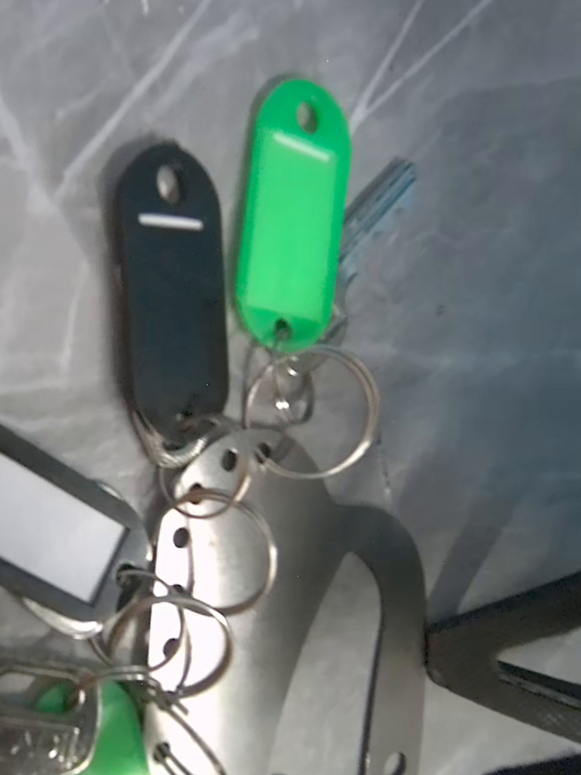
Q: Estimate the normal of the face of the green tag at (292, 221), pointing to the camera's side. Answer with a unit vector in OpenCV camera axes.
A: [0.62, -0.10, -0.78]
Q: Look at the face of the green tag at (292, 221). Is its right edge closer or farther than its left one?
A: farther
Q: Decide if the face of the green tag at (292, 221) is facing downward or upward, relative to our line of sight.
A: up
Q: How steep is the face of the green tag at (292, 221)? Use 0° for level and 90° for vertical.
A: 5 deg
